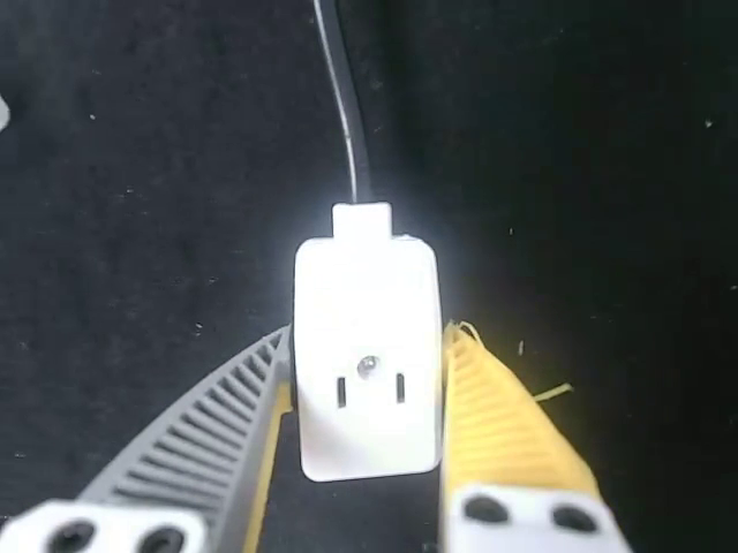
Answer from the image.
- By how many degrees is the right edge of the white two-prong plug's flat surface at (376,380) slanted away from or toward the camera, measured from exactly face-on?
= away by 1 deg
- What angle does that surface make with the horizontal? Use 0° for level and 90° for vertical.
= 7 deg
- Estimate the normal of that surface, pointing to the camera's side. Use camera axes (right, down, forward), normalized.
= x=0.01, y=0.05, z=-1.00
